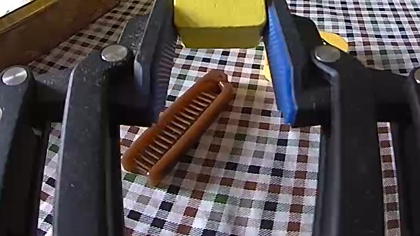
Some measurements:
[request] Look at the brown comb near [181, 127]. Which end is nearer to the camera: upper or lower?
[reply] the lower end
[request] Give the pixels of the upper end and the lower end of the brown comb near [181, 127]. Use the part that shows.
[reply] [228, 75] and [132, 176]
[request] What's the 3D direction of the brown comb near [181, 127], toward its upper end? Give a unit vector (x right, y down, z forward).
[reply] x=0.52, y=-0.67, z=0.52
